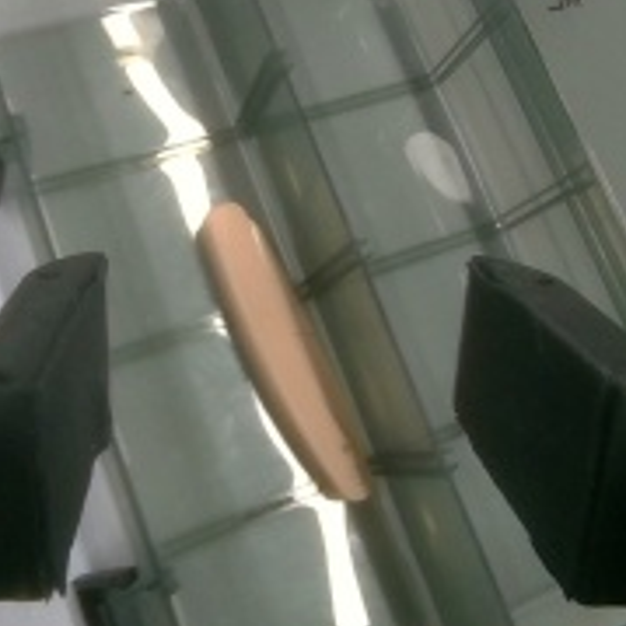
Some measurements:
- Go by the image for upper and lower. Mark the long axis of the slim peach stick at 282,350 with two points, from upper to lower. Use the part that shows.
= 208,208 and 361,500
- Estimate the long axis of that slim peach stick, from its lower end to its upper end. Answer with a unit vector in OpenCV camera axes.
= (-0.47, -0.88, 0.02)
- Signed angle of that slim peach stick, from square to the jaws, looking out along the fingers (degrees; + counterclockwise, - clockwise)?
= 30
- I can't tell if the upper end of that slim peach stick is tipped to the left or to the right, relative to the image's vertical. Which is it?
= to the left
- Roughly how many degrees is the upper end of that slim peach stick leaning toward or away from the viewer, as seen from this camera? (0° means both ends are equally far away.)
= 0°
